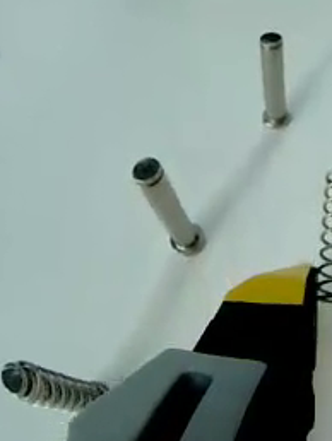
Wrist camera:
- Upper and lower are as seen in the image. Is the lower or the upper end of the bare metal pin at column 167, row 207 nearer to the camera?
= Upper.
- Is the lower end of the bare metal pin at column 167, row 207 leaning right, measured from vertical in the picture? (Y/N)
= Y
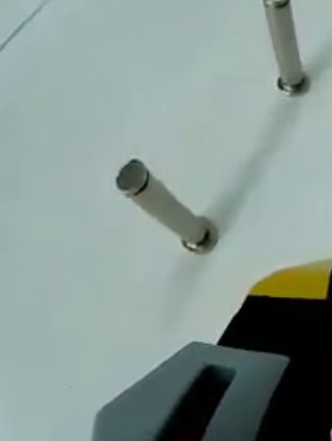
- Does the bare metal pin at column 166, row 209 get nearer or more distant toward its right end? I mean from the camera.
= More distant.
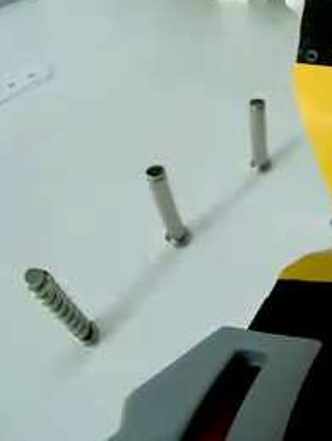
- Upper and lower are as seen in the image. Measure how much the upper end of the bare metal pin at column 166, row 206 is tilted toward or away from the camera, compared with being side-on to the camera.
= Toward by 45°.
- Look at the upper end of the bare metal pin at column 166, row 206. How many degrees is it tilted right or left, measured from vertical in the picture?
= Left by 19°.
